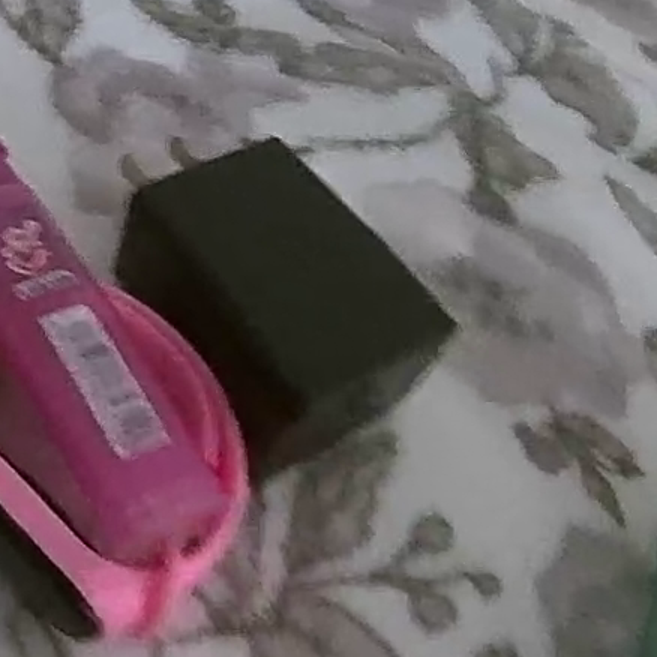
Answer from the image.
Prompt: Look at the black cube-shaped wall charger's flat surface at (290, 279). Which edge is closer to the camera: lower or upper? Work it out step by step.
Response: Normal (right, down, forward): [0.33, -0.57, -0.75]
Result: lower

